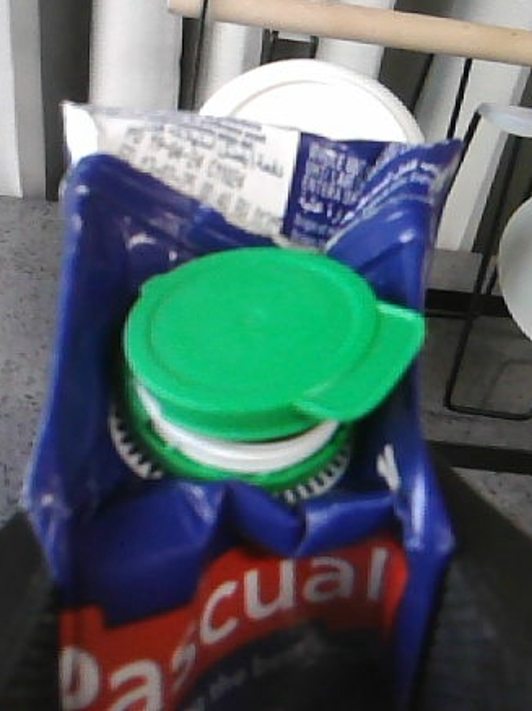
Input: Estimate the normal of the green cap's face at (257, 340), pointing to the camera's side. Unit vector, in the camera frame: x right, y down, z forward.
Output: (0.02, -0.65, -0.76)
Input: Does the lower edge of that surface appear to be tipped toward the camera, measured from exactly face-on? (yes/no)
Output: yes
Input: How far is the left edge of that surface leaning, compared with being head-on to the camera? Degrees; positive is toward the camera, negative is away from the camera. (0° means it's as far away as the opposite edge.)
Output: 1
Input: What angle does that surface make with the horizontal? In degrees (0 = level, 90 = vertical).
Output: 14 deg
